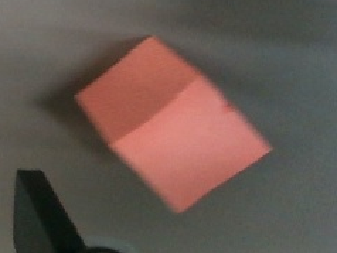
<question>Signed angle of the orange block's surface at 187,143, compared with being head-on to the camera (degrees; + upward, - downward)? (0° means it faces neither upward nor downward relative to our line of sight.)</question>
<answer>-29</answer>
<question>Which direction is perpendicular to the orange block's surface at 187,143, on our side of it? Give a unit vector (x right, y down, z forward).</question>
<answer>[0.37, 0.42, -0.82]</answer>
